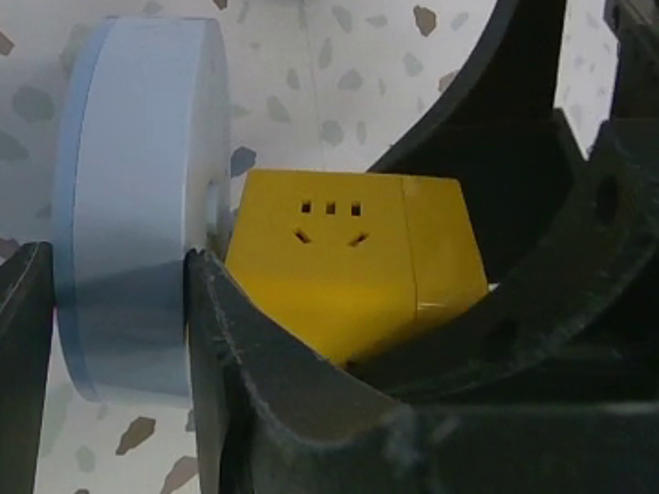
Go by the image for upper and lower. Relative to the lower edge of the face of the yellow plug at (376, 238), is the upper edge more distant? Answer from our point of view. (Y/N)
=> Y
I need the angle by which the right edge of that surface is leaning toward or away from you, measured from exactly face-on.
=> Away from me by 4°.
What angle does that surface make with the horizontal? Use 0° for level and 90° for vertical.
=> 73°.
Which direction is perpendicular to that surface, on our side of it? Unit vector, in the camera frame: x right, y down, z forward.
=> (0.01, -0.79, -0.61)
